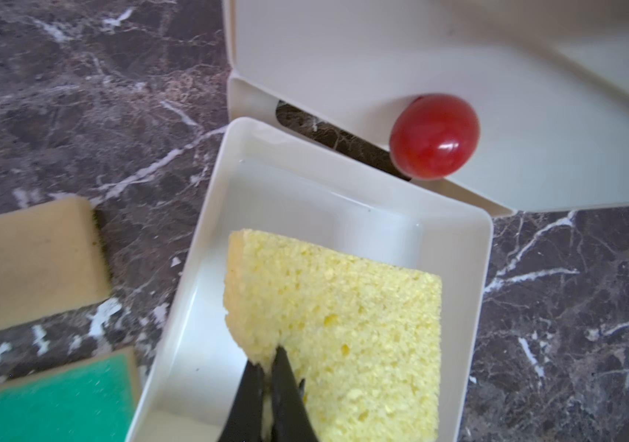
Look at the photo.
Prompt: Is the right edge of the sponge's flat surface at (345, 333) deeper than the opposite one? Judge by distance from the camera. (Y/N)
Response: Y

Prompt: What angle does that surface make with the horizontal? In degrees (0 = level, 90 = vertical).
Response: 15°

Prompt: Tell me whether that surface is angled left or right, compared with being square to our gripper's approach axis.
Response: Right

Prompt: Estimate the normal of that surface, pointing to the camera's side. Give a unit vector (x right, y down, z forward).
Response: [0.53, -0.15, -0.84]

